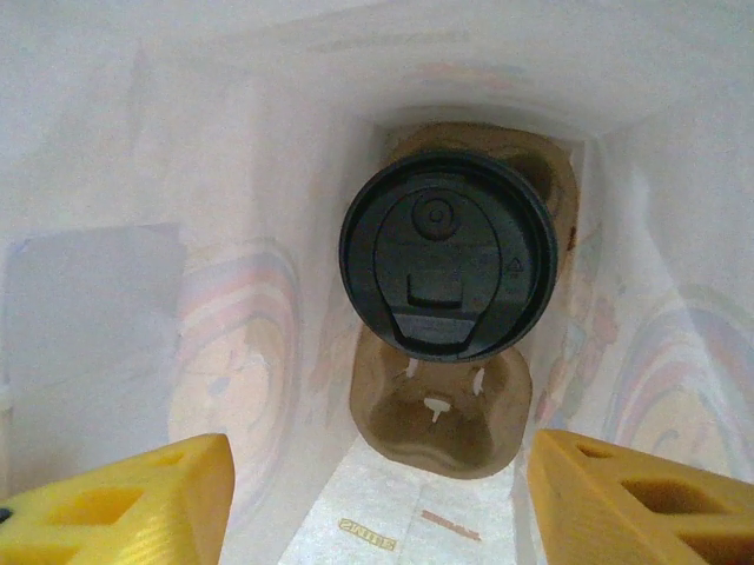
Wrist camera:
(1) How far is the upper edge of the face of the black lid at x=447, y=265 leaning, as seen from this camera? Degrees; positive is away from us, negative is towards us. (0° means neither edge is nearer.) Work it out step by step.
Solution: Normal (right, down, forward): x=-0.28, y=0.24, z=-0.93
Result: -12
